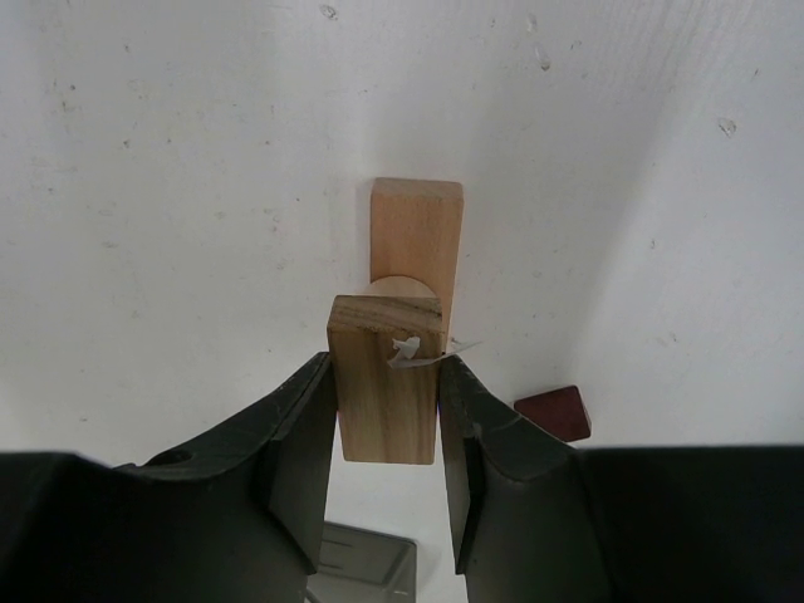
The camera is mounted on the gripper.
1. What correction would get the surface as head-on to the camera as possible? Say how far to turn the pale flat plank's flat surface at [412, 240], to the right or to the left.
Turn it to the right by 3°.
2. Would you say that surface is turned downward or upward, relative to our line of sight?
Downward.
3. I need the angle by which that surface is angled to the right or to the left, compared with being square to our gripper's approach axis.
To the left by 4°.
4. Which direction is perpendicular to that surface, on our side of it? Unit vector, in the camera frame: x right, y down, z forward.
(-0.06, 0.55, -0.83)
